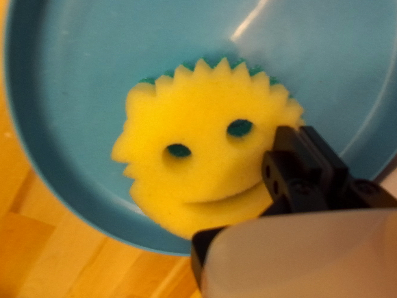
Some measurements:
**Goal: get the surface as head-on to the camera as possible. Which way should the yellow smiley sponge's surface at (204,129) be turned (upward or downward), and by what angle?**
turn it 19° up

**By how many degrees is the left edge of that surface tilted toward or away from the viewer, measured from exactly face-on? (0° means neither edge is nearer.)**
6° toward

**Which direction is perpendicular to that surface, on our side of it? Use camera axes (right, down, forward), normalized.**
(0.07, 0.38, -0.92)

